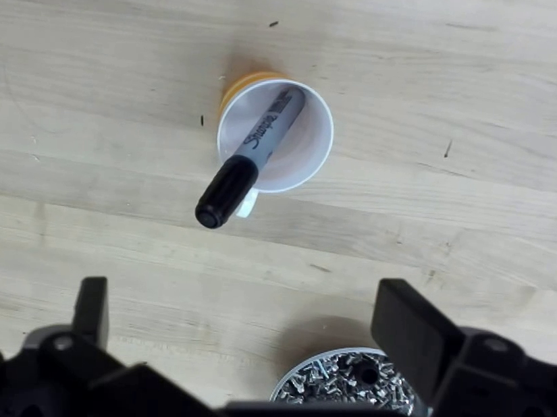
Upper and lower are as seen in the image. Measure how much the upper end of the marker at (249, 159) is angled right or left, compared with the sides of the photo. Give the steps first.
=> Ends: upper (299, 88); lower (203, 225)
Result: 35 degrees right.
